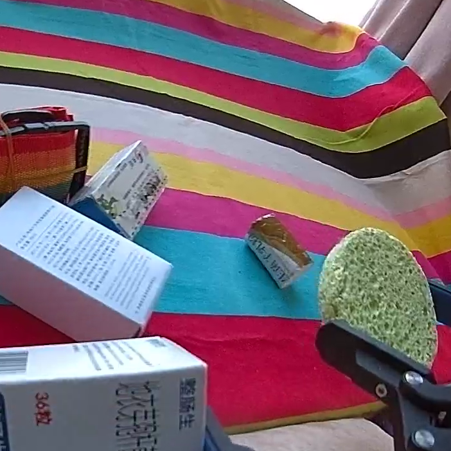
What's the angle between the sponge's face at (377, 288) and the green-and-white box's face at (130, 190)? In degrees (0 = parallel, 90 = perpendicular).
36 degrees.

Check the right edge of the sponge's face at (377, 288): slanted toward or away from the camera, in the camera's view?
Away.

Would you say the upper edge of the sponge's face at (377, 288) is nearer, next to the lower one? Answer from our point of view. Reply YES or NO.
NO

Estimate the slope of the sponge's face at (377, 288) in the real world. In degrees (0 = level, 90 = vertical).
17 degrees.

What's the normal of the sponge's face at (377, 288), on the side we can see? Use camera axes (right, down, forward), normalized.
[0.38, -0.50, -0.78]

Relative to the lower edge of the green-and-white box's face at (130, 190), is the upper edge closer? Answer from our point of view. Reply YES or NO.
NO

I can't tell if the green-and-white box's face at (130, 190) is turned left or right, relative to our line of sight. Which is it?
Right.

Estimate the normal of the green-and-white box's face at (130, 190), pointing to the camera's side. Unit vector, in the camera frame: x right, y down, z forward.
[0.85, -0.32, -0.42]

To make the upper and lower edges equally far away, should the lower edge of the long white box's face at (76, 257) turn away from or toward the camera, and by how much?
Turn it away from the camera by 40 degrees.

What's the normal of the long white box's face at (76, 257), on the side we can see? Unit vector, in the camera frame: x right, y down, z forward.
[0.48, -0.67, -0.56]

